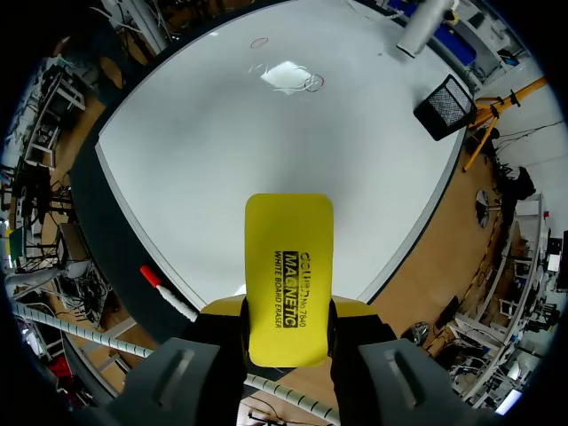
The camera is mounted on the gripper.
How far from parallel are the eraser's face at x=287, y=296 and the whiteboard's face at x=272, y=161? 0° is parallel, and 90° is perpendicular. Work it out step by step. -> Normal (right, down, forward): x=0.04, y=-0.20, z=-0.98
Other normal: x=0.02, y=-0.07, z=-1.00
Result: 8 deg
